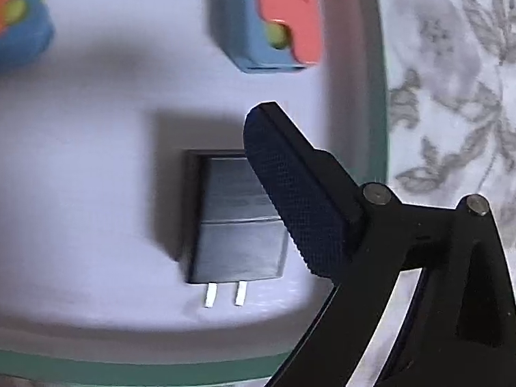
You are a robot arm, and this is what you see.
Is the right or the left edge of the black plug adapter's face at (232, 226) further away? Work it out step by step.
Normal (right, down, forward): (0.33, 0.14, -0.93)
Result: right
